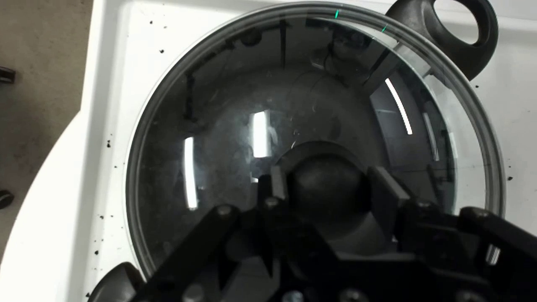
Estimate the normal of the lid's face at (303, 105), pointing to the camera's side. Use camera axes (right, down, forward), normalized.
(-0.02, -0.05, -1.00)

